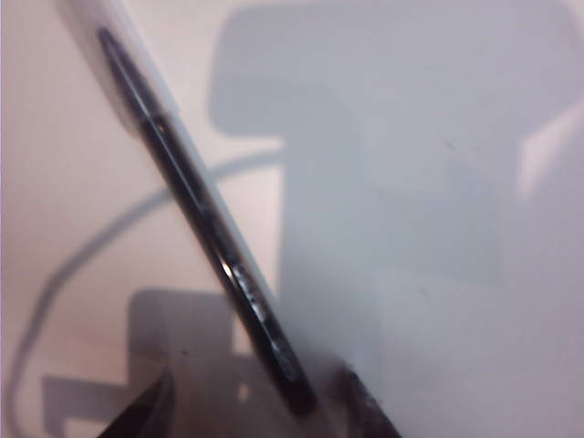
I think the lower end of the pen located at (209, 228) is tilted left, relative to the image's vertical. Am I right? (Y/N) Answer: N
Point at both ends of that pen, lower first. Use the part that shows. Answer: (309, 412) and (100, 28)
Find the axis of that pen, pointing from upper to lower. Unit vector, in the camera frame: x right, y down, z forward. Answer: [0.47, 0.88, 0.07]
